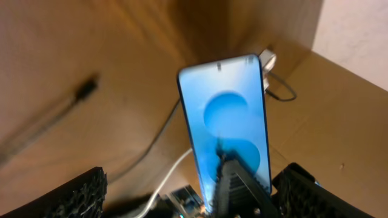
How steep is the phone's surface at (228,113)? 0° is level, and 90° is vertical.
47°.
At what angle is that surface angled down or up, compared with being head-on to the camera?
20° down.
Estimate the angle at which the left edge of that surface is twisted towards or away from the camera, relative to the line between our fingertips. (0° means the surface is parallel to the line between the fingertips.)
9° towards.
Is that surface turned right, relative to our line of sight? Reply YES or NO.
YES
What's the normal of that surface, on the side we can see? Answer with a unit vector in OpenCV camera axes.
[0.14, 0.31, -0.94]
